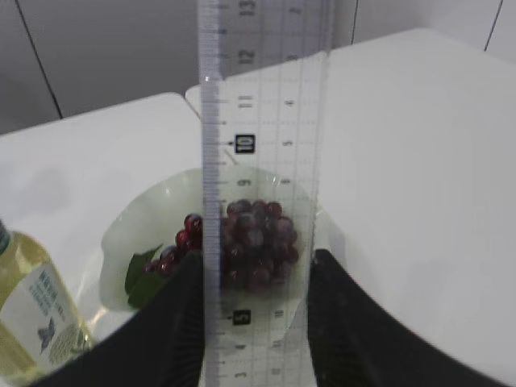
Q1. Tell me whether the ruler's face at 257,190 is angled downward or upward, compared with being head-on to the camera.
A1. down

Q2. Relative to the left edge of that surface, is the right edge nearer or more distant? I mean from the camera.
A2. more distant

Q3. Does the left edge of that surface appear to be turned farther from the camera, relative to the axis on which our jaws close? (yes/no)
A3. no

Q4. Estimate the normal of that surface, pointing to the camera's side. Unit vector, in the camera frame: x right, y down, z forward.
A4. x=0.17, y=0.32, z=-0.93

